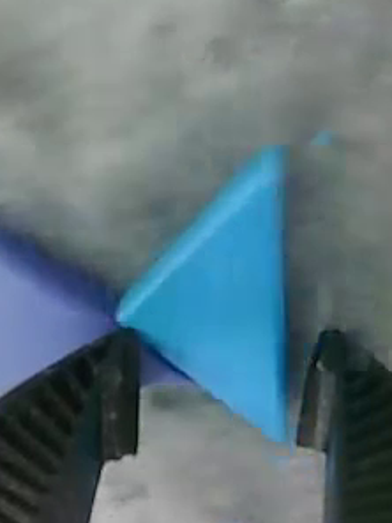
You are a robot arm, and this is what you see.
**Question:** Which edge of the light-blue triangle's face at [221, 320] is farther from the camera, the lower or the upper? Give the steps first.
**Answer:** Normal (right, down, forward): [-0.03, 0.33, -0.94]
Result: The lower edge

